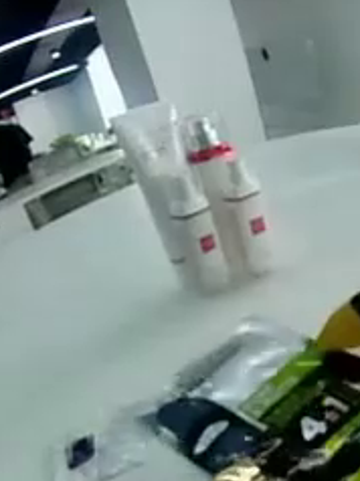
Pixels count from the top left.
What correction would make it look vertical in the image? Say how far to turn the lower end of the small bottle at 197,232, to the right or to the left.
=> Turn it 18 degrees left
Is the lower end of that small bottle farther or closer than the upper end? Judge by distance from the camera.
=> Farther
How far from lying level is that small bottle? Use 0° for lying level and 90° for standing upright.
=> 84 degrees
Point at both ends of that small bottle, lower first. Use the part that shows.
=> 215,291 and 178,173
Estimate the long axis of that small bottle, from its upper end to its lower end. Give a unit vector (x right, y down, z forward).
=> [0.31, 0.93, 0.21]
